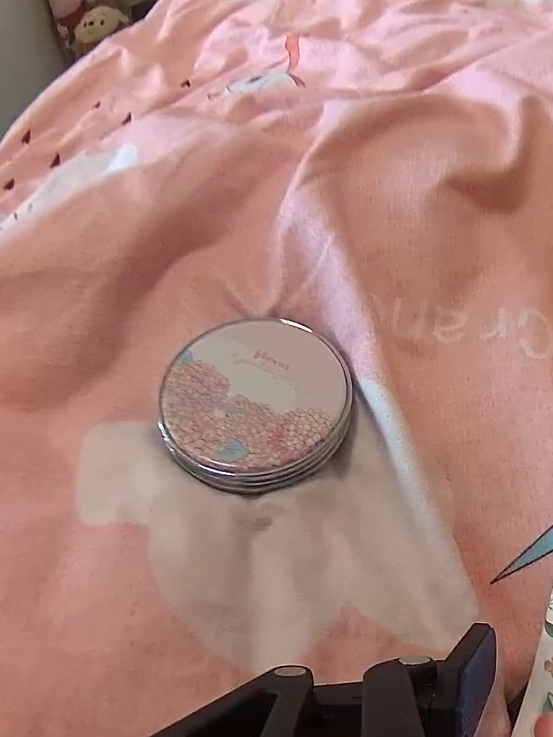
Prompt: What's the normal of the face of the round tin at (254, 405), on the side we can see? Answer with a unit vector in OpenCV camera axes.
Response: (-0.01, -0.66, -0.75)

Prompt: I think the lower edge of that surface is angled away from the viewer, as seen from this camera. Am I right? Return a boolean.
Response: false

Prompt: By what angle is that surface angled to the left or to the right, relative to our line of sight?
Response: 4° to the left

